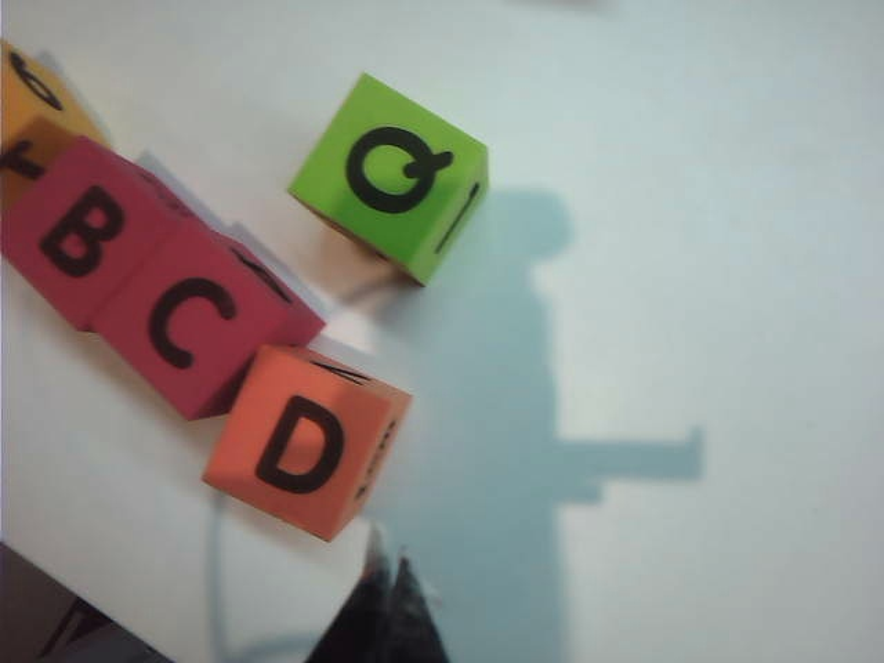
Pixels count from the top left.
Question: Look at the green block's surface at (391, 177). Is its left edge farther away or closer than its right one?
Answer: Farther away

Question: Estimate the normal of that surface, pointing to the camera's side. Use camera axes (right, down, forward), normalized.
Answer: (-0.08, -0.06, -1.00)

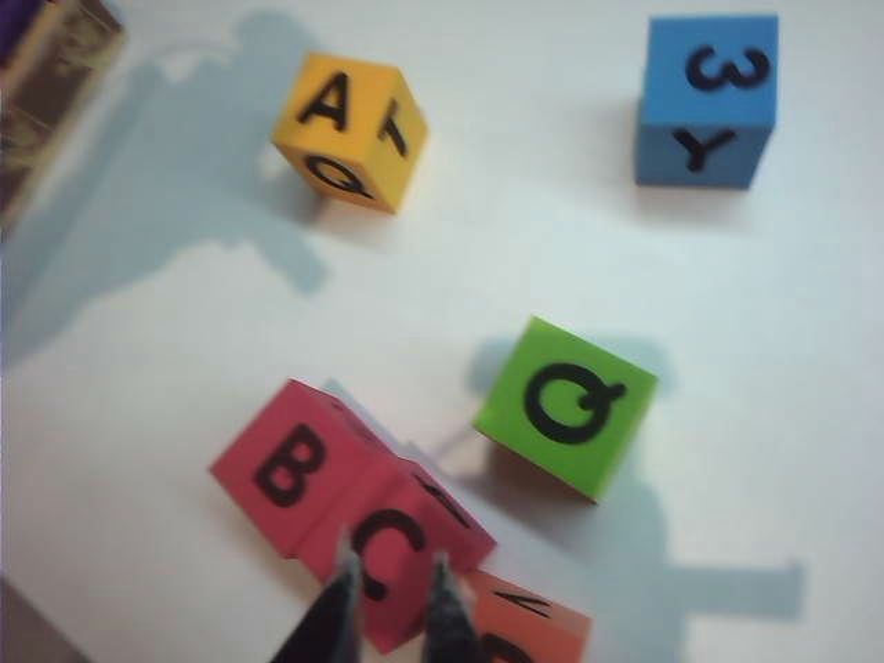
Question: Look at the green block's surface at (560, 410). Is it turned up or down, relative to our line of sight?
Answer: Up

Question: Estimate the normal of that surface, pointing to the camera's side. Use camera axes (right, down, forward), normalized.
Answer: (-0.25, -0.26, -0.93)

